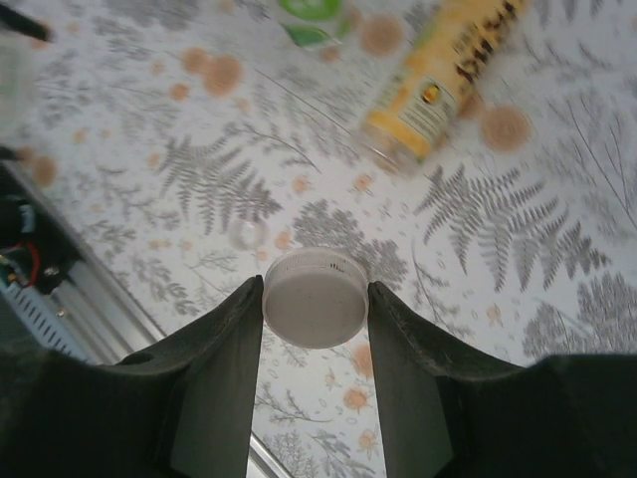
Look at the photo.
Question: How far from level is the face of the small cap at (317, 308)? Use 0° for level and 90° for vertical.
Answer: 34°

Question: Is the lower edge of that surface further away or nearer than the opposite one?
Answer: Further away

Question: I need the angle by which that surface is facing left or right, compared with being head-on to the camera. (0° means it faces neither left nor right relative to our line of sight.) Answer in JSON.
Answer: {"direction": "left", "degrees": 2}

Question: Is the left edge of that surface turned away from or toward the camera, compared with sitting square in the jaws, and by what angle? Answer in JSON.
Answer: {"direction": "away", "degrees": 1}

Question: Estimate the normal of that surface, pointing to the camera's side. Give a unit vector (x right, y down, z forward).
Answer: x=-0.03, y=0.46, z=-0.89

